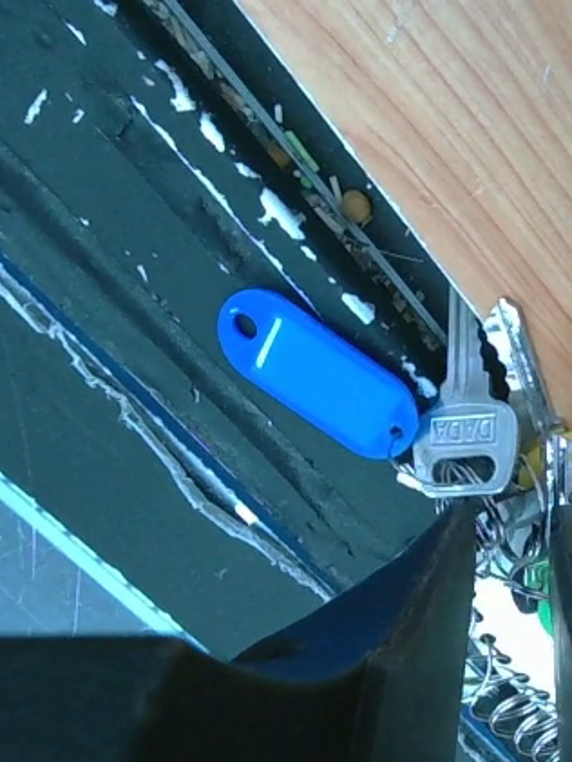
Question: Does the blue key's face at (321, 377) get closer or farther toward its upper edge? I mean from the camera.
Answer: Closer.

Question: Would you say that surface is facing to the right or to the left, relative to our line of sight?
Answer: To the left.

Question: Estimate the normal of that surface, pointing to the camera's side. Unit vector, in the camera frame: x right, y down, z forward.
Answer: [-0.48, 0.33, -0.81]

